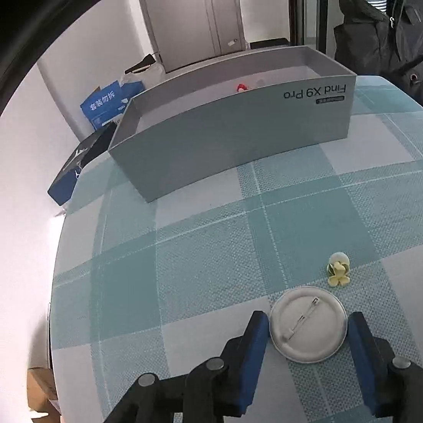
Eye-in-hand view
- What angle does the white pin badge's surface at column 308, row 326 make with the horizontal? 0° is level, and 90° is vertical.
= 1°
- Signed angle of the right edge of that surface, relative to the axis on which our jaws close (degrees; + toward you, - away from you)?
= 0
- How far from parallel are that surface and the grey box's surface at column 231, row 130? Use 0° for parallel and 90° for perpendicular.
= 89°
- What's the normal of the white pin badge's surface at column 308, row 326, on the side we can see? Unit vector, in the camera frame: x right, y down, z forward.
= x=-0.34, y=-0.55, z=-0.76
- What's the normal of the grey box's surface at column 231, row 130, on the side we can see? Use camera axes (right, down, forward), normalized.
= x=0.16, y=0.75, z=-0.64
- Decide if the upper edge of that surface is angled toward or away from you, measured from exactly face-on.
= Toward me
